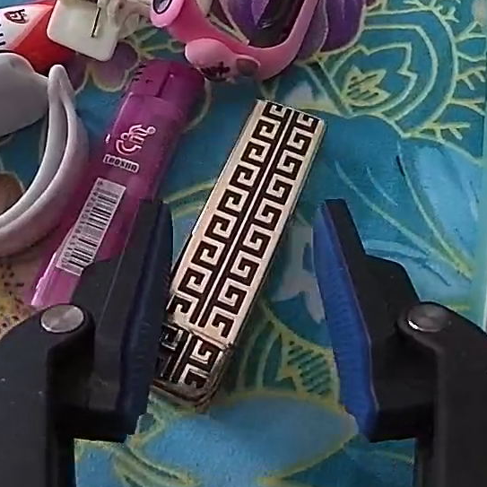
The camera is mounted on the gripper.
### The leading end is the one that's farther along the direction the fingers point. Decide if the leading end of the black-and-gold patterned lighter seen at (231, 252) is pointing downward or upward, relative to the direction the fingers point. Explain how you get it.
Ends: upper (291, 105); lower (169, 396)
Axis, lower to upper (right, down, forward): [0.35, -0.88, 0.32]
Fingers: [-0.01, -0.54, 0.84]
Result: upward

